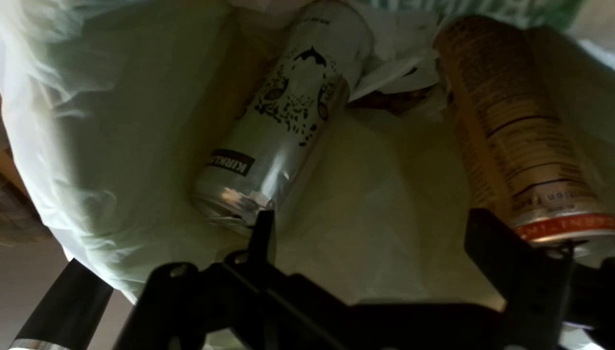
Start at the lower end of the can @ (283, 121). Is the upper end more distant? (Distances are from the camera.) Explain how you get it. Ends: upper (355, 12); lower (215, 223)
Axis, lower to upper (right, down, forward): [0.48, -0.81, 0.35]
Result: yes
